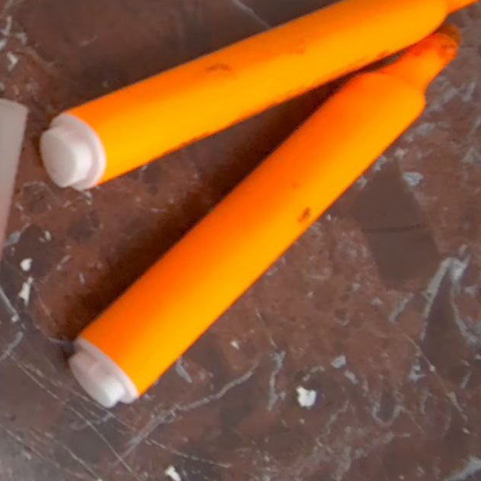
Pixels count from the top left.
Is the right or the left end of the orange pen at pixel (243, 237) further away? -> Right.
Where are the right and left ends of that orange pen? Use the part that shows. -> (454, 30) and (86, 391)
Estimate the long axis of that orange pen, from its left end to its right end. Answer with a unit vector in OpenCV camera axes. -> (0.56, -0.64, 0.52)
